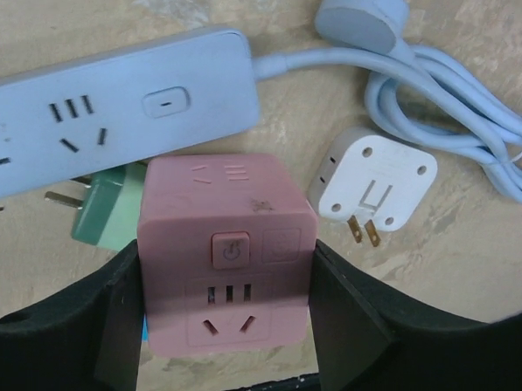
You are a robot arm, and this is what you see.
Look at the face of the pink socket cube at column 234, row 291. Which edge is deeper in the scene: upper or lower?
The lower edge.
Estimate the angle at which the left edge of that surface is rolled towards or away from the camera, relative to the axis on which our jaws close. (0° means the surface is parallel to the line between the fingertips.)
Towards the camera by 8°.
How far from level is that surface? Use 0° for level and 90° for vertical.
9°.
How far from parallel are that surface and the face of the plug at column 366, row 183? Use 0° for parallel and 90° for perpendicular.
8°.
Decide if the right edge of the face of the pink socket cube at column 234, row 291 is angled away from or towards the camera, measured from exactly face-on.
Away from the camera.
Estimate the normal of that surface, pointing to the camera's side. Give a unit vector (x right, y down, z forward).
(0.20, 0.39, -0.90)
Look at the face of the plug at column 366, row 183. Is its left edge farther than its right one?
No.
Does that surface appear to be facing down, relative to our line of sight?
Yes.
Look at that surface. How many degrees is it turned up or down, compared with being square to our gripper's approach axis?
Up by 18°.
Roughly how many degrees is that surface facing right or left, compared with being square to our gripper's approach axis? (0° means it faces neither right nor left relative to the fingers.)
Right by 12°.
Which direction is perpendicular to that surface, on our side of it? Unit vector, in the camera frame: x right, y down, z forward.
(0.26, 0.49, -0.83)
